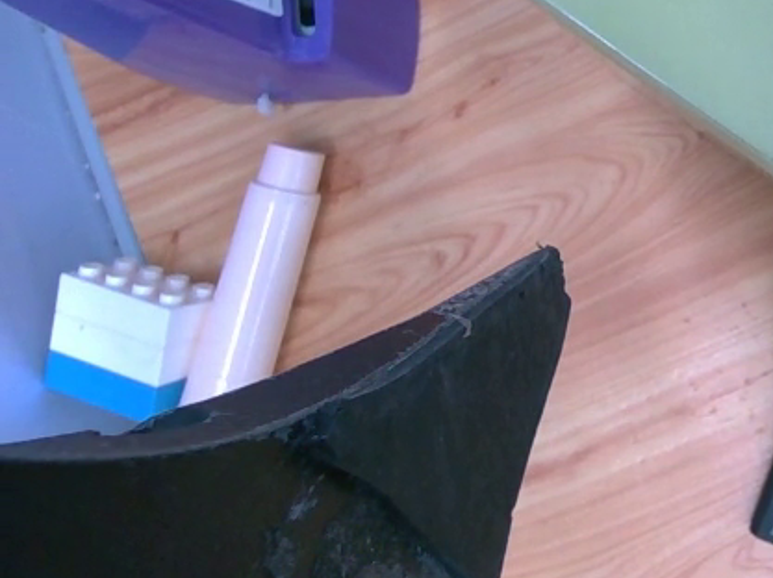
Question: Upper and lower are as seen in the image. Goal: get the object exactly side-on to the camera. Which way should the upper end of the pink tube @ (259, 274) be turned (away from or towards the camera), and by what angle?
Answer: turn it away from the camera by 12 degrees

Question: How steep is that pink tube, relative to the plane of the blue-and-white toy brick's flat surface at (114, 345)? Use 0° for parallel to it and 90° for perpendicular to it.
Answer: 7 degrees

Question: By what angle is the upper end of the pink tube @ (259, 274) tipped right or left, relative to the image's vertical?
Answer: right by 16 degrees

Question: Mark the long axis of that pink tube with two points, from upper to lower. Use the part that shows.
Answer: (296, 149) and (220, 408)

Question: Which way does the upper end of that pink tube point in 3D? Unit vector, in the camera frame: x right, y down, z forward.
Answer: [0.22, -0.95, -0.20]

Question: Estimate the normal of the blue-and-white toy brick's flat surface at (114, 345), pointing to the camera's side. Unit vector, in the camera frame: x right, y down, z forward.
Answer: [-0.60, 0.16, -0.78]

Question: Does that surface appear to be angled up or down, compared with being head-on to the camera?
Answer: down

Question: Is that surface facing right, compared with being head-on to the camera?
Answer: no

